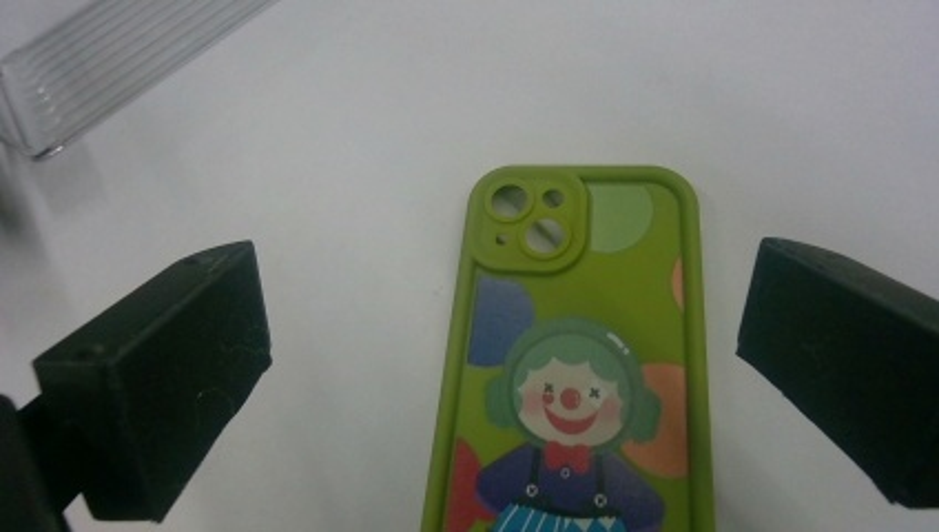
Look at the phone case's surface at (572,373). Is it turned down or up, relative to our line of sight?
up
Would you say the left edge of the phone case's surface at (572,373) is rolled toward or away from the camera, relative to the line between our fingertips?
away
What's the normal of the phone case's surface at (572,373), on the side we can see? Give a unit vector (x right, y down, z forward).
[-0.18, -0.39, -0.90]
